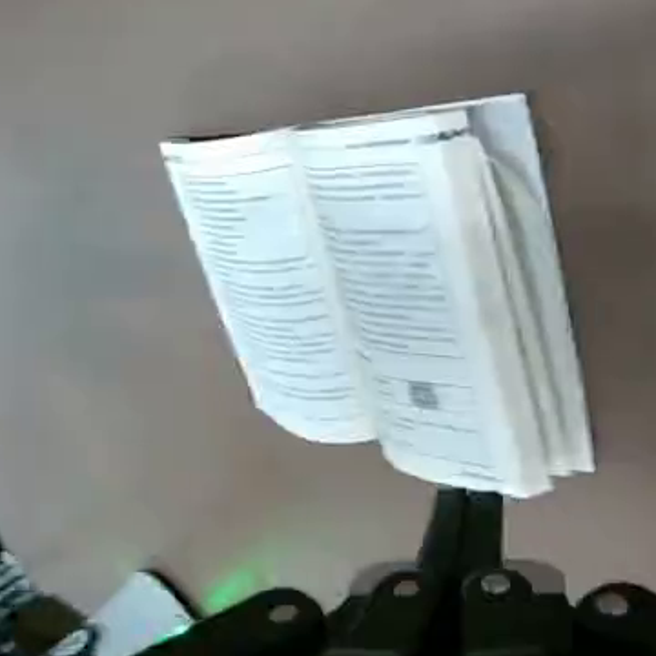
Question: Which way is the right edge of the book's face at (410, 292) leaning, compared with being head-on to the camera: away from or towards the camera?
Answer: Towards

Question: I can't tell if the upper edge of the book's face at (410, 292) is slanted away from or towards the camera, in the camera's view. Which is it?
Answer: Towards

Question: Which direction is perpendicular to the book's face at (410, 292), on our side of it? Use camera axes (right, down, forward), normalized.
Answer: [-0.75, 0.41, -0.52]

